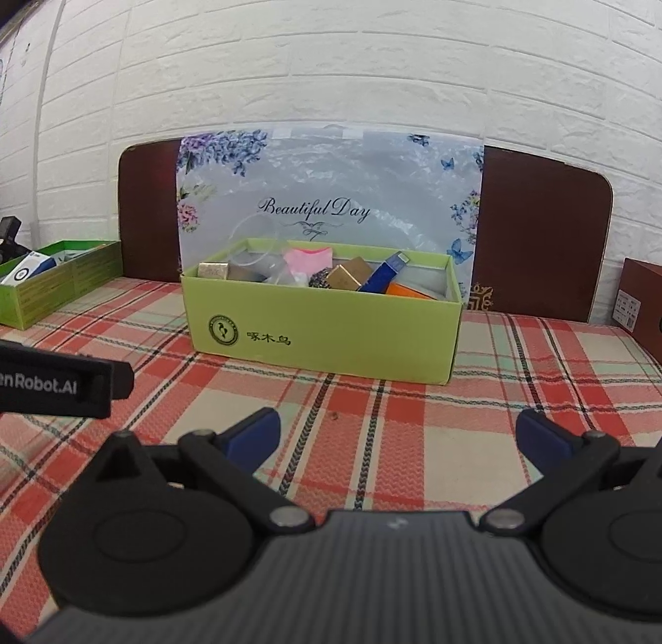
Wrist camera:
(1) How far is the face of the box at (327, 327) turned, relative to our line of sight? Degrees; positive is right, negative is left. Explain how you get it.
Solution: Normal (right, down, forward): x=-0.23, y=0.45, z=-0.86
Result: -16
